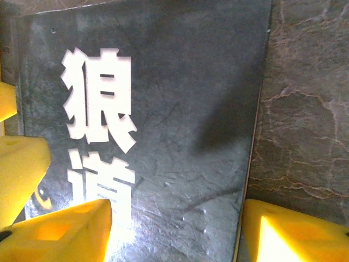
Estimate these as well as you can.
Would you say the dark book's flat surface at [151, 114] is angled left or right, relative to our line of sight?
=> left
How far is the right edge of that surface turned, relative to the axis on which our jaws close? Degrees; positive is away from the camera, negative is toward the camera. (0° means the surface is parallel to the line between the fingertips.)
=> -22
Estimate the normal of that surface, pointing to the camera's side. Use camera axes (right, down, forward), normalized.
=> (-0.38, 0.16, -0.91)
